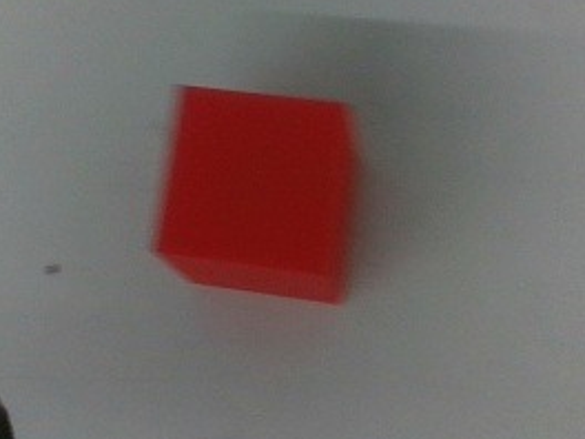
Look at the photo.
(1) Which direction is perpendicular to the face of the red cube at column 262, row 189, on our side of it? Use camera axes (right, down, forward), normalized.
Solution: [-0.09, -0.21, -0.97]
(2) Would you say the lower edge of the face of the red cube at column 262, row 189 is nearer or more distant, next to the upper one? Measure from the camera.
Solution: nearer
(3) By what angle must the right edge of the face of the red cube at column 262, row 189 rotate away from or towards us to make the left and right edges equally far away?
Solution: turn it away from us by 7 deg
